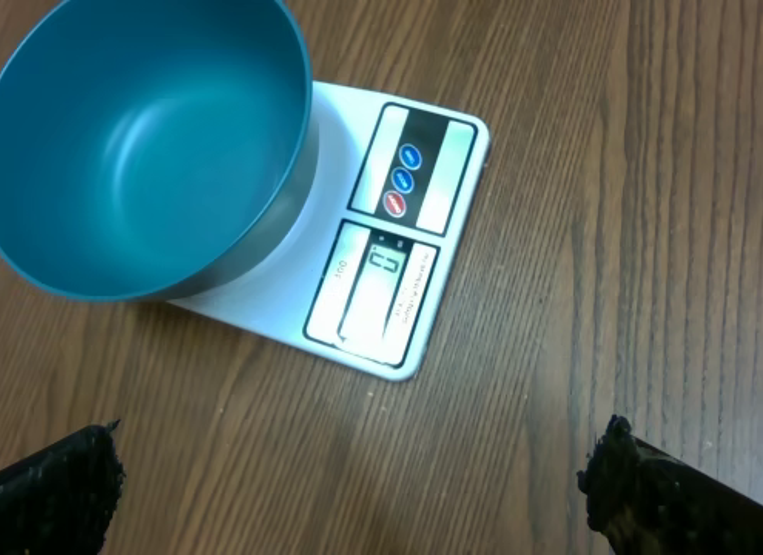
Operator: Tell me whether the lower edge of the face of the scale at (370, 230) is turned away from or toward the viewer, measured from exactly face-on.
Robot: Toward.
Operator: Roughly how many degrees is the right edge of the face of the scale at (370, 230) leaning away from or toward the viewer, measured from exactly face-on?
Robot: Toward by 6 deg.
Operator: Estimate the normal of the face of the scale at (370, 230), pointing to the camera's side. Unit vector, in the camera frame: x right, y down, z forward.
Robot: (-0.08, -0.21, -0.97)
